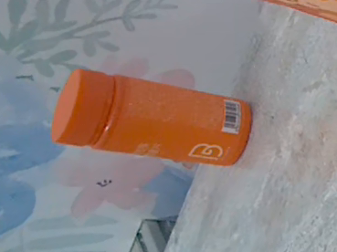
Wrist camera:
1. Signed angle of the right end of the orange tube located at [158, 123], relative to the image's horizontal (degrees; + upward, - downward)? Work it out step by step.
Ends: right [246, 143]; left [57, 101]
Result: -13
